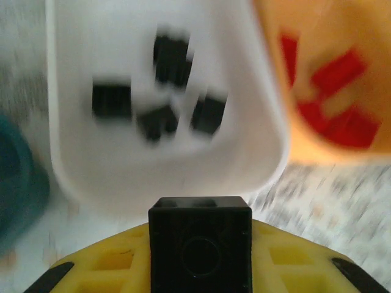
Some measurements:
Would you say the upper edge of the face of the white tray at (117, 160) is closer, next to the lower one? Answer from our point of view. No
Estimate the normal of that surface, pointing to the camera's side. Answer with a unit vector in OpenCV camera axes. (0.19, -0.29, -0.94)
